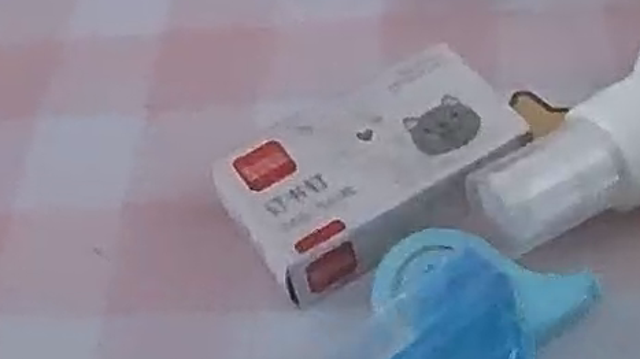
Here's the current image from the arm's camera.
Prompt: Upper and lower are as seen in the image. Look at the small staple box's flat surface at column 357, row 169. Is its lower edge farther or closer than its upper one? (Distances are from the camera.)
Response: closer

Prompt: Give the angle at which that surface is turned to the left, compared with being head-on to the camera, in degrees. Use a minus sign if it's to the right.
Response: 7

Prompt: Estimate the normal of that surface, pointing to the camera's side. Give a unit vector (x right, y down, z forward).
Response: x=-0.13, y=-0.60, z=-0.79

